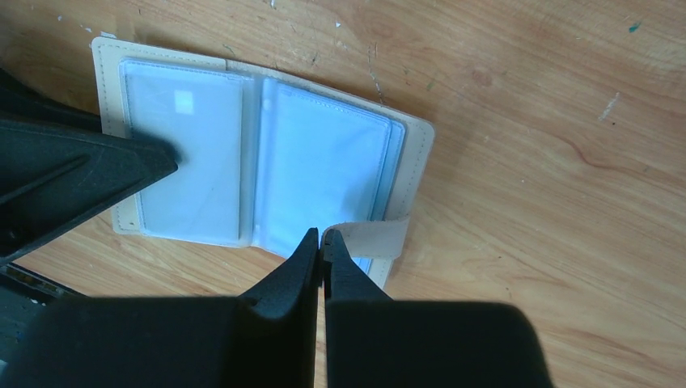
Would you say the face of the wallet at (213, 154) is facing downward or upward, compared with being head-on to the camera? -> Down
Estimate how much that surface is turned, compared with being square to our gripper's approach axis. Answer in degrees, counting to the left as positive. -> 5
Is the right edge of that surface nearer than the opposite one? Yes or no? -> Yes
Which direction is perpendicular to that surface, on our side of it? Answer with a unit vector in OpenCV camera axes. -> x=-0.08, y=0.48, z=-0.88
